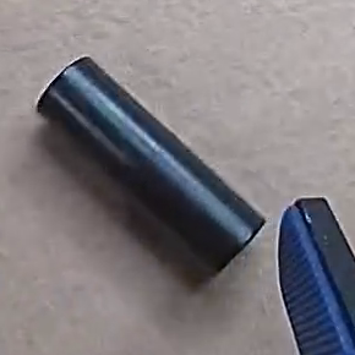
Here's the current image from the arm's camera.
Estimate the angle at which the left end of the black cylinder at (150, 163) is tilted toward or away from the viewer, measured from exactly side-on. 7 deg away from the viewer.
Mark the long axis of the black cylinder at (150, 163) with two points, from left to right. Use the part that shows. (54, 77) and (246, 248)
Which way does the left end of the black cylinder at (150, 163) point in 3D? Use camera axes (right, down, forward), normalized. x=-0.75, y=-0.66, z=0.08
